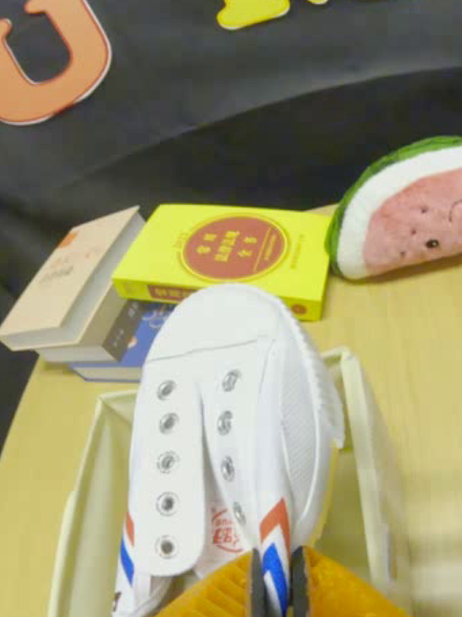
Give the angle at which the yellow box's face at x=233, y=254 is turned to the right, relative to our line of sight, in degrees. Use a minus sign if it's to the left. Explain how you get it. Normal (right, down, forward): [-0.12, -0.61, -0.78]
Result: -9
